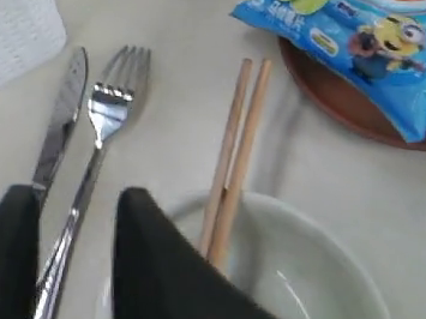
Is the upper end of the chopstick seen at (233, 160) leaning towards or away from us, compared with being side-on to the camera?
away
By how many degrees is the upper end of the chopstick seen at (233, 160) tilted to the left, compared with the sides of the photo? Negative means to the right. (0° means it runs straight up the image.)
-13
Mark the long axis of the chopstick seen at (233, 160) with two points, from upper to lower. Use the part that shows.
(258, 57) and (208, 265)
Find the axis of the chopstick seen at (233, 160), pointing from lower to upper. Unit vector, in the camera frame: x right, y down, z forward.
x=0.24, y=-0.92, z=0.30
